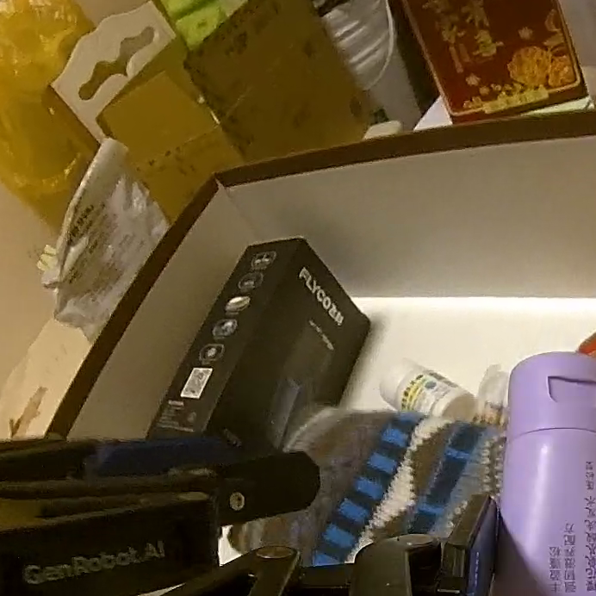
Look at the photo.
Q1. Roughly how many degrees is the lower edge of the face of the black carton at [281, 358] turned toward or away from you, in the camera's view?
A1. 0°.

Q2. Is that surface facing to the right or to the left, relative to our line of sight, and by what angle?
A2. Right by 43°.

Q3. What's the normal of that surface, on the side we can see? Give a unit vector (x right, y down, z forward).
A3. (0.70, -0.05, -0.71)

